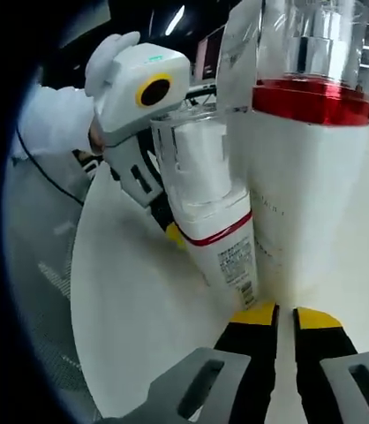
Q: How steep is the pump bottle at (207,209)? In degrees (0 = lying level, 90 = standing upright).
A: 79 degrees
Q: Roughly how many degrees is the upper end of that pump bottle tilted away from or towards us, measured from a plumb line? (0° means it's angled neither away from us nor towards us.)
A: 9 degrees away from us
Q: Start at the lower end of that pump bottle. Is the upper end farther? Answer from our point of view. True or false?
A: false
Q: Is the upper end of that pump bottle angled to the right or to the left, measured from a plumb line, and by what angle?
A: 5 degrees to the left
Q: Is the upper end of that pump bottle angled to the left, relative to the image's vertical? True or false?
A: true
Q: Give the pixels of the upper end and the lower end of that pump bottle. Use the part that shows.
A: (180,106) and (249,307)
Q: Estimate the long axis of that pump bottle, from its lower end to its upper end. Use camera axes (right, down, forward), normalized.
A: (-0.37, -0.83, -0.43)
